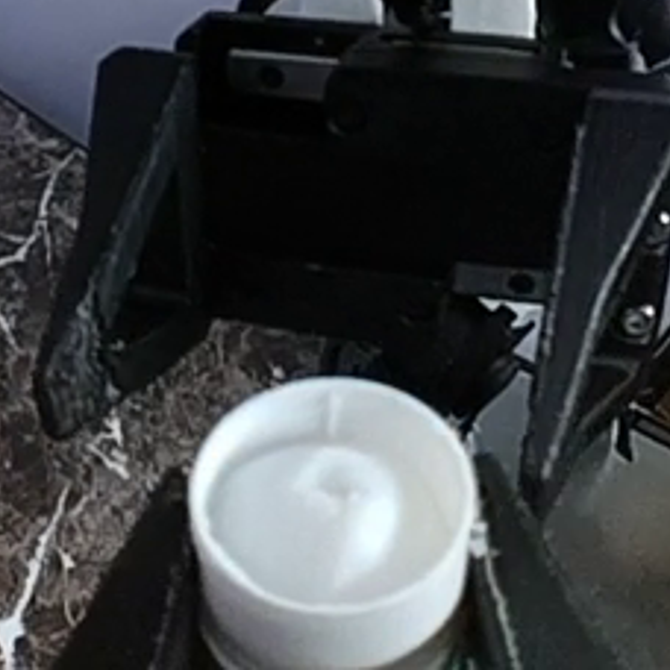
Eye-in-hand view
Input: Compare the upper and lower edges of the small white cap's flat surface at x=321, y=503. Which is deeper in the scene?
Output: upper
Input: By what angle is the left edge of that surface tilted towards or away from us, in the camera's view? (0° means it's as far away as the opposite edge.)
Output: 3° towards
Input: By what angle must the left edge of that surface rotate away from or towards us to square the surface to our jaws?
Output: turn it 3° away from us
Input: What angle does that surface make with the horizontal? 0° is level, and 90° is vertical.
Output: 35°
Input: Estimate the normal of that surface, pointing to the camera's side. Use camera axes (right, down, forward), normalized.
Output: x=0.05, y=-0.52, z=-0.85
